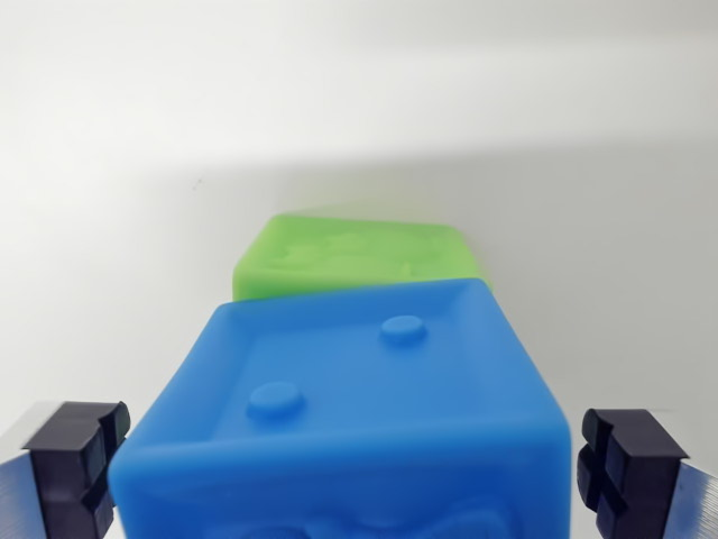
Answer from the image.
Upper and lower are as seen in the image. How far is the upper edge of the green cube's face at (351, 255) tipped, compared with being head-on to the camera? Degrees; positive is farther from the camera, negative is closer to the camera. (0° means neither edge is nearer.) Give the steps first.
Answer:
Normal (right, down, forward): (0.06, -0.95, -0.32)
Result: 73
